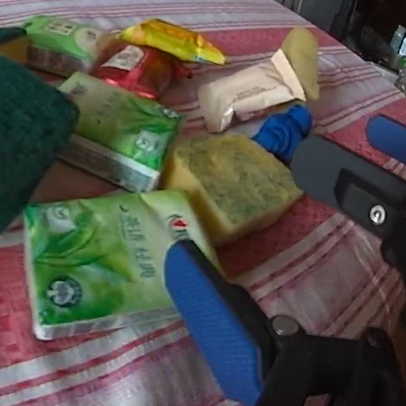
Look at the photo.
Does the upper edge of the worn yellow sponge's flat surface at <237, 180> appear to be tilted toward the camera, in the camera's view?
no
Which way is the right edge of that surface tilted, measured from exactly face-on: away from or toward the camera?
away
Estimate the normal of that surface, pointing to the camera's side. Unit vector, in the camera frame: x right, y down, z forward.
x=0.37, y=-0.66, z=-0.66
